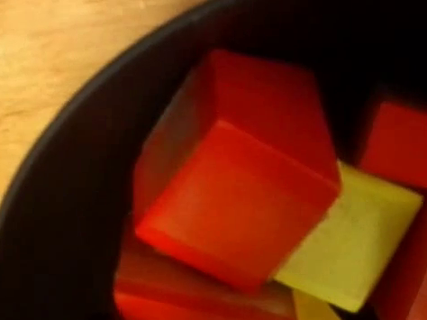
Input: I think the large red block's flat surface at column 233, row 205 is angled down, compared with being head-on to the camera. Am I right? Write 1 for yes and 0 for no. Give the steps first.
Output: Normal (right, down, forward): (-0.03, 0.45, -0.89)
Result: 1
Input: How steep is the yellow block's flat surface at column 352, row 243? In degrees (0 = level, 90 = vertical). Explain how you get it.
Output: Normal (right, down, forward): (-0.03, 0.29, -0.96)
Up: (-0.11, 0.26, -0.96)
Result: 5 degrees.
